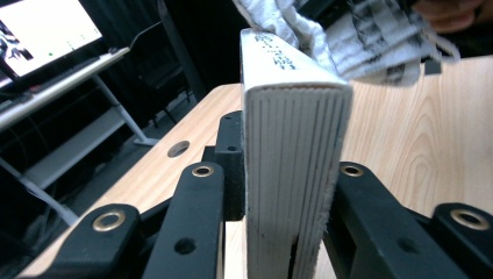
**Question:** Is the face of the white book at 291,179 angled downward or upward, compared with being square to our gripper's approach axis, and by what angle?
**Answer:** Down by 9 degrees.

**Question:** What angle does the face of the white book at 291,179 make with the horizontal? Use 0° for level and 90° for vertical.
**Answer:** 82 degrees.

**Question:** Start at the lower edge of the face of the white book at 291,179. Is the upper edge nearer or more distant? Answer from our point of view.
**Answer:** Nearer.

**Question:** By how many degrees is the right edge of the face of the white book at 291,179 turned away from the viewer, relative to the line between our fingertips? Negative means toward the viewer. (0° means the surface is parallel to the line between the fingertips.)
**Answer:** -1

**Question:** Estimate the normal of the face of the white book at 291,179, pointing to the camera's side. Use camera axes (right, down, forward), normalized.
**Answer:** x=-0.02, y=0.45, z=-0.89

